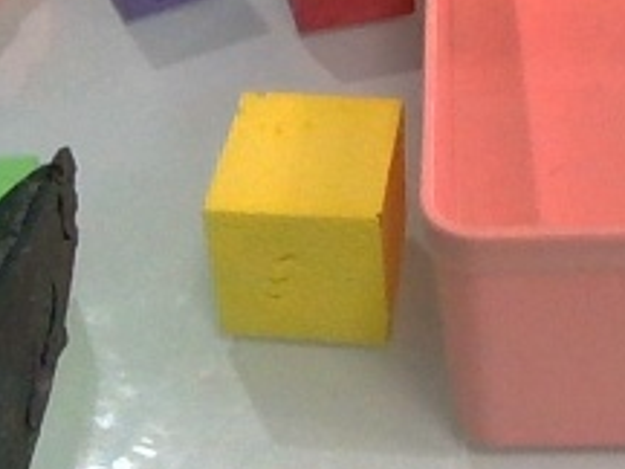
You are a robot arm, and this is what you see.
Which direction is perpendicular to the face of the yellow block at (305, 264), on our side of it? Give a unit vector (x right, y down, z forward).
[-0.19, 0.73, -0.66]

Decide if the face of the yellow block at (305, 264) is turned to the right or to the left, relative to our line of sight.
left

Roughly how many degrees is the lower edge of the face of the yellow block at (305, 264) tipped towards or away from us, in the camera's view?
49 degrees away

